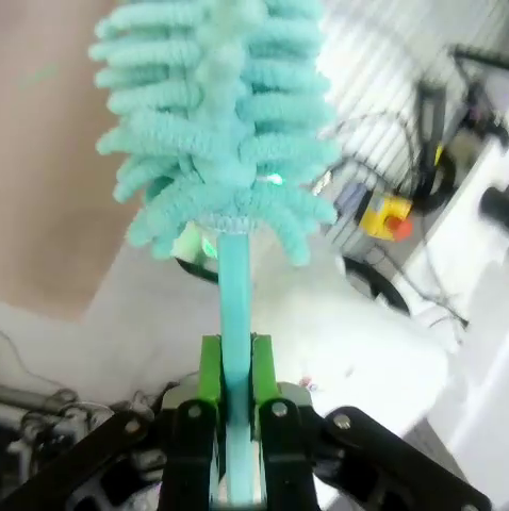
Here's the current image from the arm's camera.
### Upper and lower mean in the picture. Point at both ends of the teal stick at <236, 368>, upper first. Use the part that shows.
<234, 233> and <238, 504>

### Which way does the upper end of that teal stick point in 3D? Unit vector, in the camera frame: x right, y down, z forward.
x=0.00, y=-0.98, z=-0.21

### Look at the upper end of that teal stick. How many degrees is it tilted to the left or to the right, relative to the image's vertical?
1 degree to the left

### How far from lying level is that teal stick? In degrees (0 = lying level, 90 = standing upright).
21 degrees

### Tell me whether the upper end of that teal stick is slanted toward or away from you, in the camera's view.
toward me

